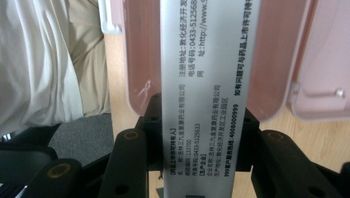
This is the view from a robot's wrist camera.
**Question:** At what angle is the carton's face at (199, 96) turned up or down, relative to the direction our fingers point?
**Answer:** 2° down

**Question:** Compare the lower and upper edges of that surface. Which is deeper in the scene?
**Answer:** the lower edge

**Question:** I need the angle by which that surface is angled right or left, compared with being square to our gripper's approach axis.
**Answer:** 3° left

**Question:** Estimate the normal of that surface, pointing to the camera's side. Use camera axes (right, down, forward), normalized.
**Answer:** [-0.04, 0.33, -0.94]

